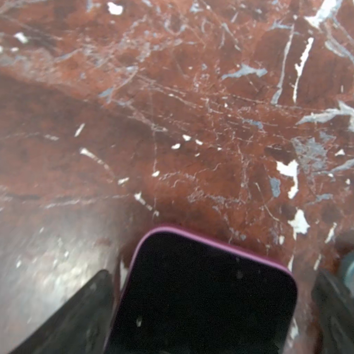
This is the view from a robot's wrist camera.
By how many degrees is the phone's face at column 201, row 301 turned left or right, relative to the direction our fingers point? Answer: right by 5°
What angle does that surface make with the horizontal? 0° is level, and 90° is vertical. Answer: 1°
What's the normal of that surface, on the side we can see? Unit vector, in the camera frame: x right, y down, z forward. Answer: x=-0.05, y=0.07, z=-1.00
